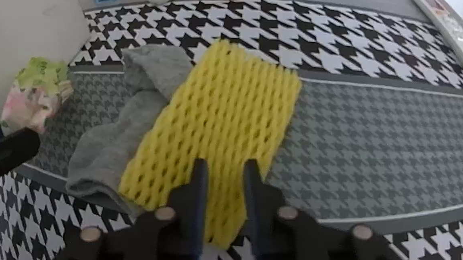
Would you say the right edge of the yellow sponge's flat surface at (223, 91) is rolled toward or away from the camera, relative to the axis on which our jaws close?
away
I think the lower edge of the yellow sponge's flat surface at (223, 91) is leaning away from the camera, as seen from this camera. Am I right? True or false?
false
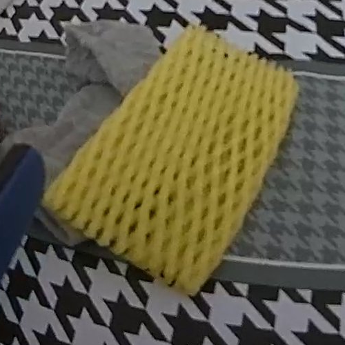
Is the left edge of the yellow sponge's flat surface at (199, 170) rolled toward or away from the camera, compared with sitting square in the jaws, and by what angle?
8° toward
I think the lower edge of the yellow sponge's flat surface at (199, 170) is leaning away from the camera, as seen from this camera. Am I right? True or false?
false
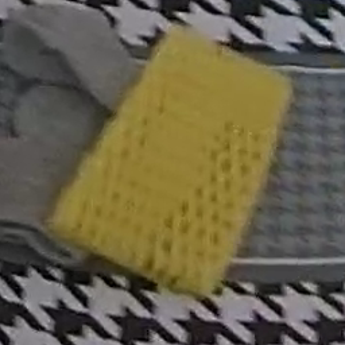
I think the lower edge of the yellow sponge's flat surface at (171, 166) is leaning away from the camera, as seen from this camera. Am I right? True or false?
false
